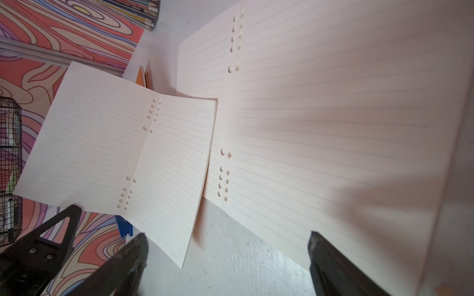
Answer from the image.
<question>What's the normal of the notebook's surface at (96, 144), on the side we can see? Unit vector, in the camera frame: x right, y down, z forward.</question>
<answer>(0.50, 0.10, -0.86)</answer>
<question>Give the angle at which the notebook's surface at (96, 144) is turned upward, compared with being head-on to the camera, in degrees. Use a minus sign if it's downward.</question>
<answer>-5</answer>
